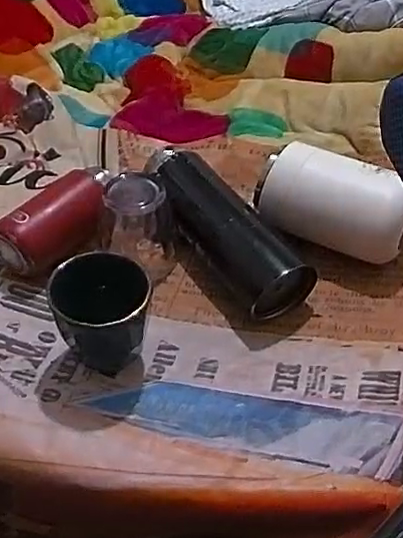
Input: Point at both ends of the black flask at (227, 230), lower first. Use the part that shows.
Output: (294, 309) and (161, 149)
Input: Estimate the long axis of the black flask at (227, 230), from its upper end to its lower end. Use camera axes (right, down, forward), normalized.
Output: [0.47, 0.68, -0.56]
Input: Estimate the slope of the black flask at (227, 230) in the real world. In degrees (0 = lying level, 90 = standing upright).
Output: 2°.
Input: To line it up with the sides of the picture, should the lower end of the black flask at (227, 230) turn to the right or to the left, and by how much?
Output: Turn it 40° to the left.
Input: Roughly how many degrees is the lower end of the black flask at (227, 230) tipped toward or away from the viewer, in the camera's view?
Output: 37° toward the viewer.
